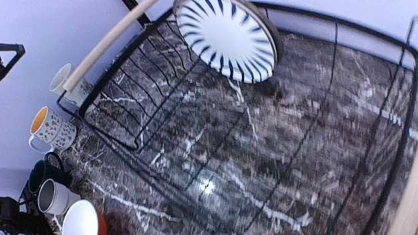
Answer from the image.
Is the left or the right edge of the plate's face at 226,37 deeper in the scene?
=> Left
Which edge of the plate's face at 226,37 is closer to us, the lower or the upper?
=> Upper
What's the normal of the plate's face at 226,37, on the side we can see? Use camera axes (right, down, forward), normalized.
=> (-0.56, 0.78, -0.29)
